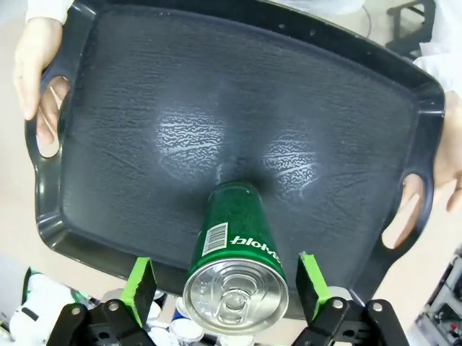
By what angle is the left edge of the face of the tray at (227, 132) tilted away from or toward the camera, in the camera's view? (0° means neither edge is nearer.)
away from the camera by 2°
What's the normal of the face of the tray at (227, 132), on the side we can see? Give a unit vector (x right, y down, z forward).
x=-0.03, y=0.23, z=-0.97
